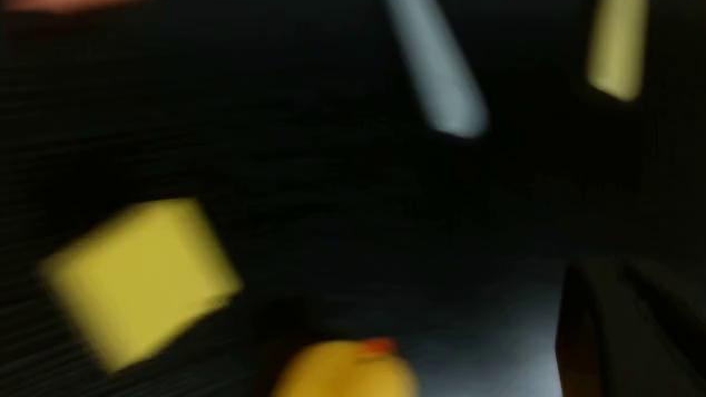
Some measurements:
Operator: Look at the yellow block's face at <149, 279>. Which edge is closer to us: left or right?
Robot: the left edge
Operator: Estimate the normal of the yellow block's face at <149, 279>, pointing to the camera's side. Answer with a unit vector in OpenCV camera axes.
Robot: [0.51, -0.10, -0.86]
